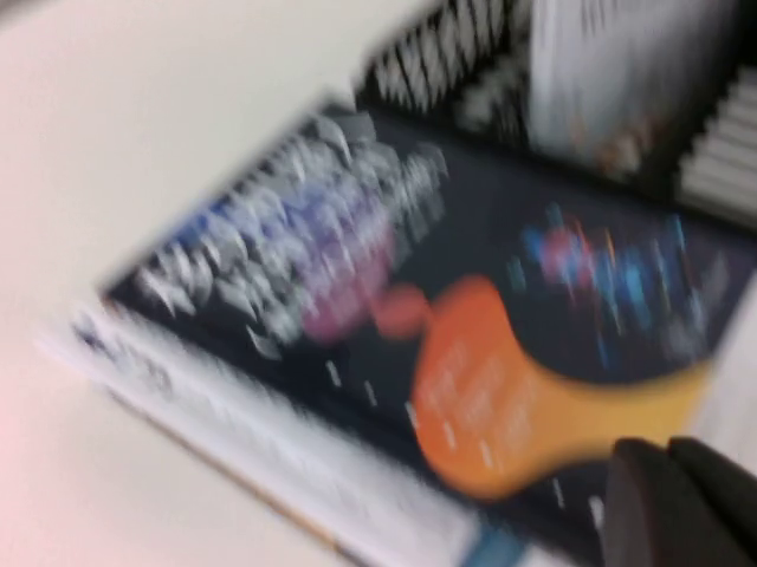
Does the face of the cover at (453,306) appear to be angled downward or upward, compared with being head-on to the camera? upward
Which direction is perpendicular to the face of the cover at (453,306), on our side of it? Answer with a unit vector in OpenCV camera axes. x=-0.06, y=-0.63, z=-0.77
